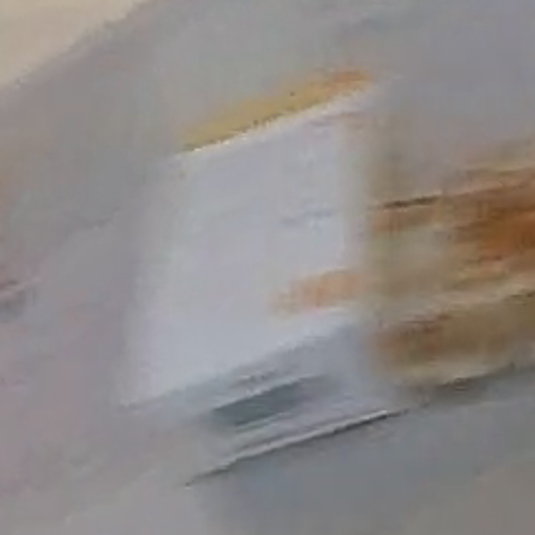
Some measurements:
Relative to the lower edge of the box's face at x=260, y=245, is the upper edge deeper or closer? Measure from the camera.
Deeper
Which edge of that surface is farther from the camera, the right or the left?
Left
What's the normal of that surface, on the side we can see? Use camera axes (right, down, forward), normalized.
x=-0.44, y=-0.70, z=-0.56
